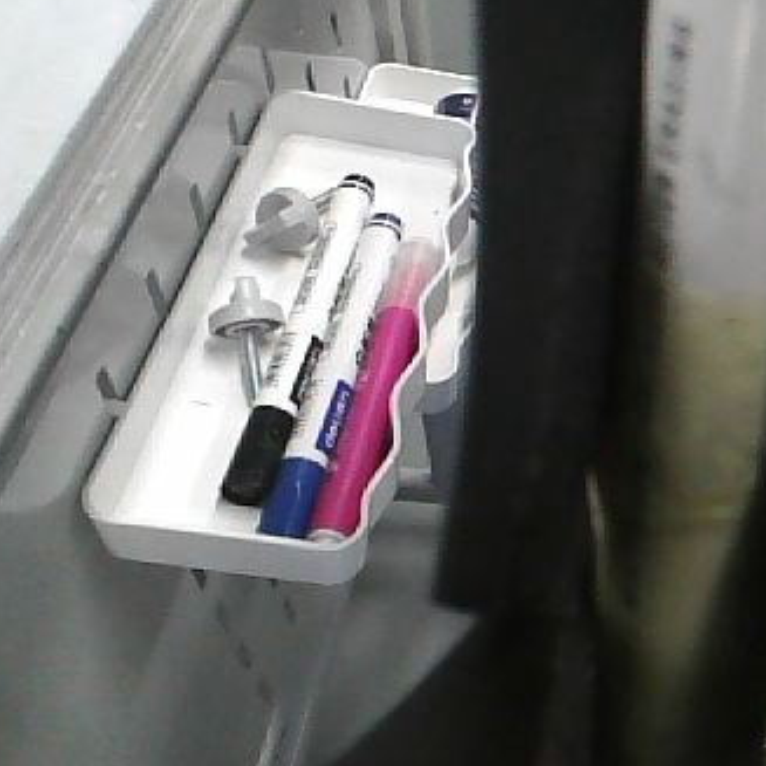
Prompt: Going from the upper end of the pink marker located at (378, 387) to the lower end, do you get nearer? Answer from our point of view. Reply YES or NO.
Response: YES

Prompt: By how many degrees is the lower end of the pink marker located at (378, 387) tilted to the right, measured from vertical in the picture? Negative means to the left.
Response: -17

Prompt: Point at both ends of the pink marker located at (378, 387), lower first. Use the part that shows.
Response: (330, 543) and (422, 239)

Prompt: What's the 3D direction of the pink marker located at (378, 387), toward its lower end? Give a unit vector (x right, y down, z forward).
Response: x=-0.22, y=0.80, z=-0.56

